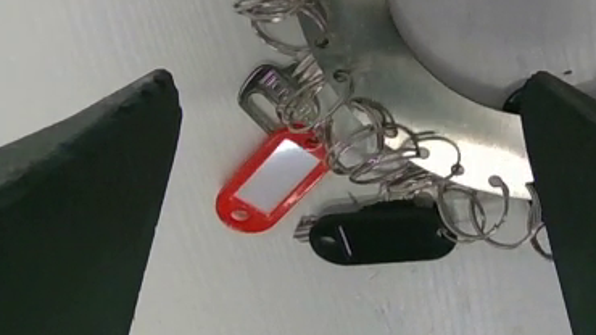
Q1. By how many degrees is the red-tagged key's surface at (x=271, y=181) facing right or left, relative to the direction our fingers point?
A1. left by 10 degrees

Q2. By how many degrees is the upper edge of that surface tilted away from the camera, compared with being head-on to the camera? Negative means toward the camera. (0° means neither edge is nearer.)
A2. -34

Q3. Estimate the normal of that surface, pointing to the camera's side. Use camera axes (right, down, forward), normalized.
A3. (-0.22, 0.53, -0.82)

